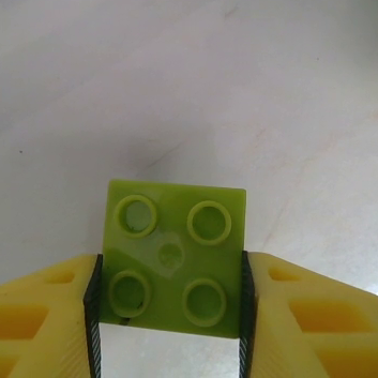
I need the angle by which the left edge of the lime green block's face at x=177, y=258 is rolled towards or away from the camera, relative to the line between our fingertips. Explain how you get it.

Normal (right, down, forward): [-0.02, -0.06, -1.00]
Line between the fingertips: [1.00, -0.02, 0.04]
Result: Away by 3°.

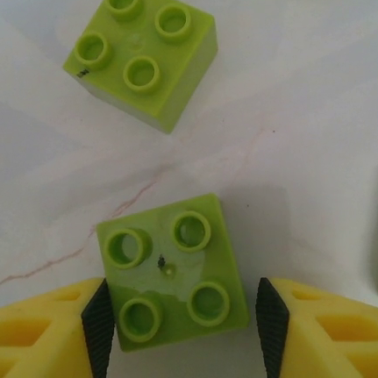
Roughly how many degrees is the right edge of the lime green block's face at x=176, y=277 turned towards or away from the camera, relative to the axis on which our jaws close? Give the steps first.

Normal (right, down, forward): [-0.17, -0.09, -0.98]
Line between the fingertips: [1.00, -0.01, 0.01]
Result: Towards by 10°.

